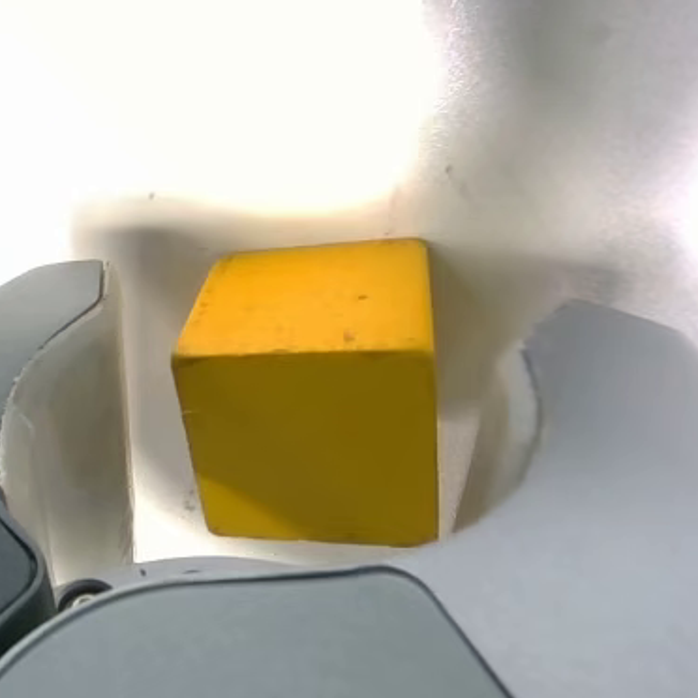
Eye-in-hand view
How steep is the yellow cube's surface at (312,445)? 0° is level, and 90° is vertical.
4°
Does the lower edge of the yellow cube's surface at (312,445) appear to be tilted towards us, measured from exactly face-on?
No
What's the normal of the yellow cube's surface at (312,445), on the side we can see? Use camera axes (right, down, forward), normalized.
[-0.05, 0.46, -0.89]
